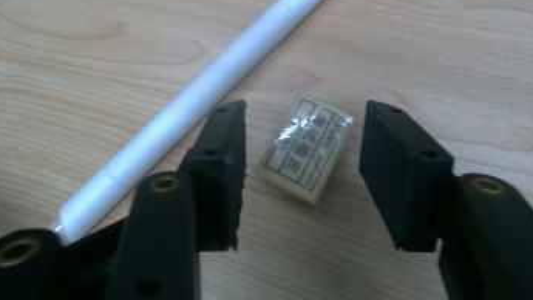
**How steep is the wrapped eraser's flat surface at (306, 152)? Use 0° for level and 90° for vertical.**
3°

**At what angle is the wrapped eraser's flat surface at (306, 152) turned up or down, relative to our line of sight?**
up by 12°

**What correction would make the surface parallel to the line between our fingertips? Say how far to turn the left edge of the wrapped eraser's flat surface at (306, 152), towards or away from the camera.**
turn it towards the camera by 5°

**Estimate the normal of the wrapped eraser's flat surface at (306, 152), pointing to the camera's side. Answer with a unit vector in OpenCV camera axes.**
x=-0.09, y=-0.22, z=-0.97

